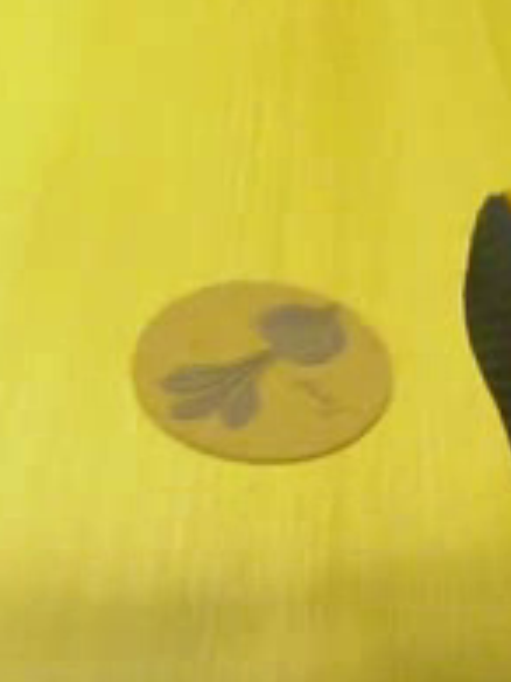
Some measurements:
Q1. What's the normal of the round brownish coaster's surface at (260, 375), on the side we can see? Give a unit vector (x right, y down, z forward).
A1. x=0.16, y=-0.57, z=-0.81

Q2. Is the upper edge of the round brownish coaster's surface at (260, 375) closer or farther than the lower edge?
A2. Farther.

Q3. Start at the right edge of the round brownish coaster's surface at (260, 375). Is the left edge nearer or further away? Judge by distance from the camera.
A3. Nearer.

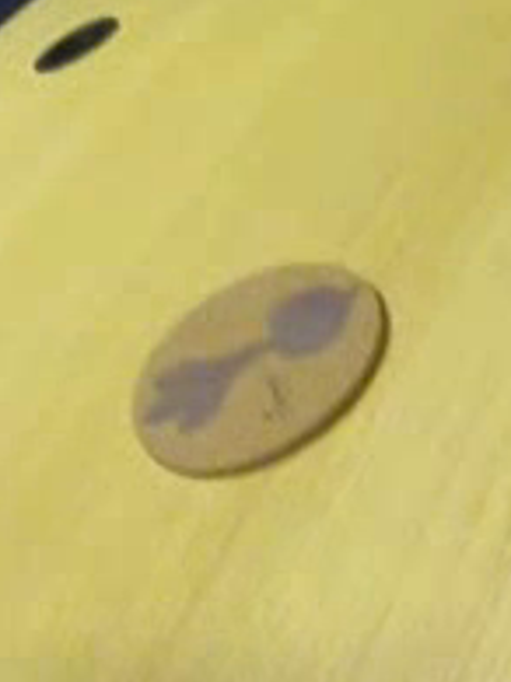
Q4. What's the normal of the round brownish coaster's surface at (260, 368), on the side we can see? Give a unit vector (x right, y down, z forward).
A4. x=-0.46, y=-0.66, z=-0.60

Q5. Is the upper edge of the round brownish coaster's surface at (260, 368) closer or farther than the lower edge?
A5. Farther.

